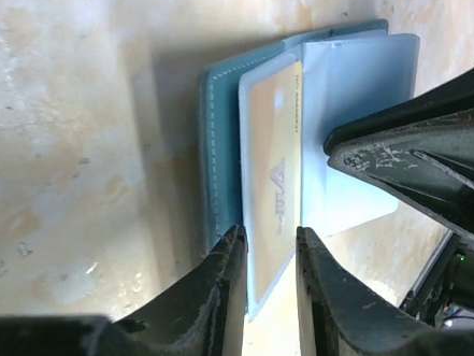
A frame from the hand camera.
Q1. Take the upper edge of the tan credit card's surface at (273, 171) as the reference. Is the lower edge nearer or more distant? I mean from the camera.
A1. more distant

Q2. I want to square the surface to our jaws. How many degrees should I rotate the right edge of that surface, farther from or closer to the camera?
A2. turn it 67° closer to the camera

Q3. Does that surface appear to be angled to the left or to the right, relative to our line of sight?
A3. to the right

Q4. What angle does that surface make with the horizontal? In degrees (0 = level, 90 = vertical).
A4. 15°

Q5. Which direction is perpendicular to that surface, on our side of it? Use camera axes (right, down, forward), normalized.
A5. (0.89, 0.13, -0.43)

